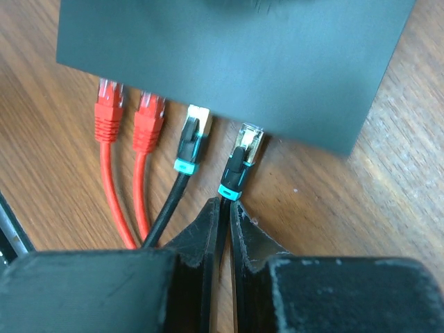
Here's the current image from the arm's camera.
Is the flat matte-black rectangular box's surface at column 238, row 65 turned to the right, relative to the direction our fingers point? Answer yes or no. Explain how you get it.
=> Normal (right, down, forward): x=-0.32, y=0.18, z=-0.93
Fingers: x=0.01, y=-0.76, z=0.65
Result: No
